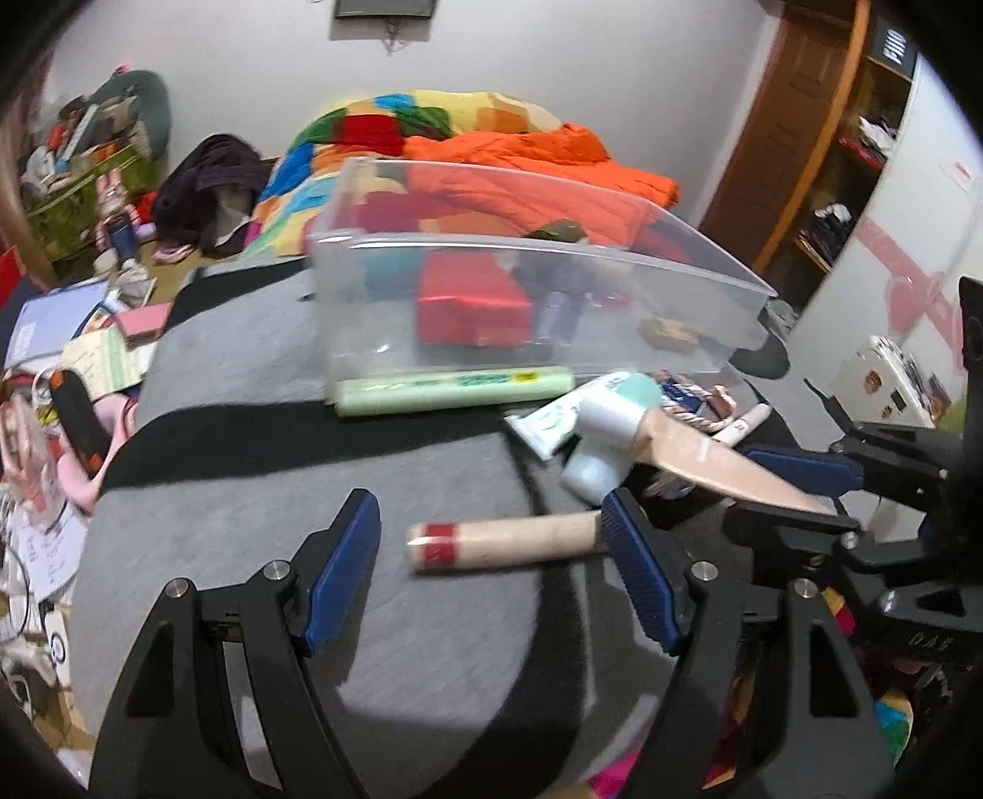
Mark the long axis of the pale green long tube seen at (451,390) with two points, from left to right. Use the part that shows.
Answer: (329,400) and (574,380)
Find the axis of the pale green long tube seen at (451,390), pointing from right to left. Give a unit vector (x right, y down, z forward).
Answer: [-0.96, 0.08, -0.28]
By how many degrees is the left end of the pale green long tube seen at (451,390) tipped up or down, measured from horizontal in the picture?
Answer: down by 4°
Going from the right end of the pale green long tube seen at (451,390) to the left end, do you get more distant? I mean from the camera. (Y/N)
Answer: N
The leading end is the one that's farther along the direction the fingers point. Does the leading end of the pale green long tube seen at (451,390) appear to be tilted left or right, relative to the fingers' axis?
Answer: right
